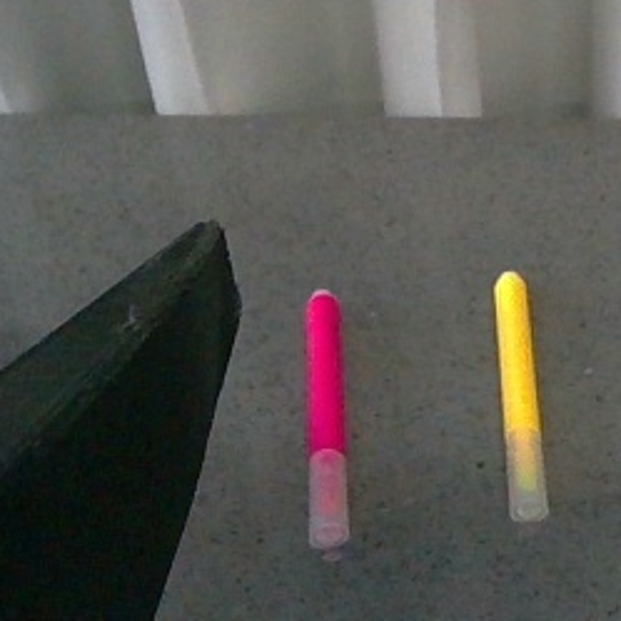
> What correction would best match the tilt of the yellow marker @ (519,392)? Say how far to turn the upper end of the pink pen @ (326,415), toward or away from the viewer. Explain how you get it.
Ends: upper (324,290); lower (329,550)
Axis, lower to upper (right, down, forward): [-0.02, -0.73, 0.68]
Other ends: upper (508,272); lower (530,520)
Other axis, lower to upper: [0.08, -0.74, 0.66]
Result: Turn it 1° toward the viewer.
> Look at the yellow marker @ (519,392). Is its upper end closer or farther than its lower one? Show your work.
Ends: upper (508,272); lower (530,520)
Axis, lower to upper (right, down, forward): [0.08, -0.74, 0.66]
Result: Farther.
